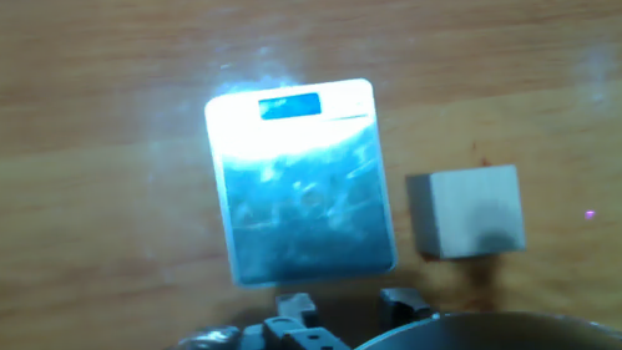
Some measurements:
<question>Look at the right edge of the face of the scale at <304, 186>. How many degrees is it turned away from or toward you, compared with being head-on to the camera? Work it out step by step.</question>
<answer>Normal (right, down, forward): [0.09, -0.03, -1.00]
Result: 4 degrees away from me</answer>
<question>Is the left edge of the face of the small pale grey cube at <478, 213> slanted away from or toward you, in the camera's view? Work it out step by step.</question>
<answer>Normal (right, down, forward): [0.08, 0.01, -1.00]
Result: toward me</answer>
